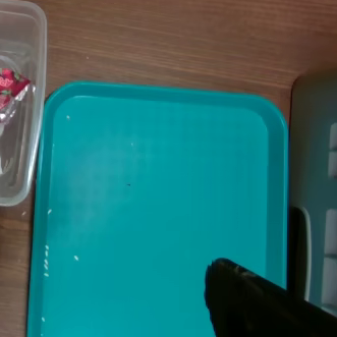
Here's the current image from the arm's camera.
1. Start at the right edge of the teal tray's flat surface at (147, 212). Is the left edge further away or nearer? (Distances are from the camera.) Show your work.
Normal (right, down, forward): (0.41, -0.03, -0.91)
Result: nearer
